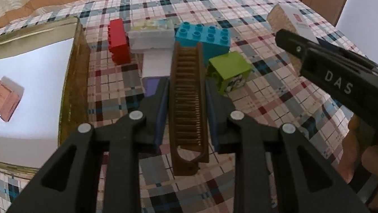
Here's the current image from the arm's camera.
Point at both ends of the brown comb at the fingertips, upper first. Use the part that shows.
x=187, y=41 and x=188, y=175

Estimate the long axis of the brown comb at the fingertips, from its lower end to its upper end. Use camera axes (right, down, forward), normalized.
[-0.01, -0.95, 0.32]

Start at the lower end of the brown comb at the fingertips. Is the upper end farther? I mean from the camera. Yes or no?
Yes

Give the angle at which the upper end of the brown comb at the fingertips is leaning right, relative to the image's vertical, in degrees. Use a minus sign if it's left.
-1

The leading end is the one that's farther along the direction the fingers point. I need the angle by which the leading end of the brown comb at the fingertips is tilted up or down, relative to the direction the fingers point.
34 deg up

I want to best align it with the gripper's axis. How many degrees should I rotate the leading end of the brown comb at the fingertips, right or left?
0 deg

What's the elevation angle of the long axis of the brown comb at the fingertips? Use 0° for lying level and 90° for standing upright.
10 deg

